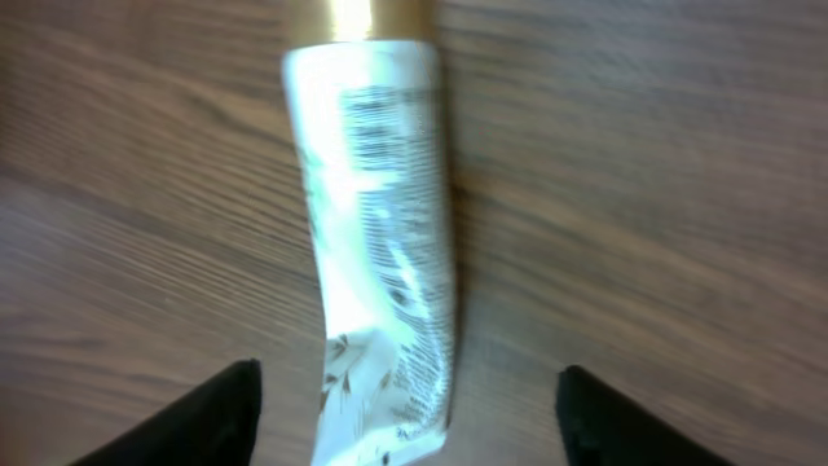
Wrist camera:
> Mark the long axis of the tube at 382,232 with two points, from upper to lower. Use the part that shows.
370,0 and 394,464
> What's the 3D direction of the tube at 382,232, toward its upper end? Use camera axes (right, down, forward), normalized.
x=-0.02, y=-0.93, z=-0.37
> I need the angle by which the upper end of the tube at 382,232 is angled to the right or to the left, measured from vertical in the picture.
to the left by 3°
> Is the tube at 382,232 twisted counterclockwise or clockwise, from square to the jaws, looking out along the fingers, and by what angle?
counterclockwise by 1°
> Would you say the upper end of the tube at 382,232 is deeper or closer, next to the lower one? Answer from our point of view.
closer
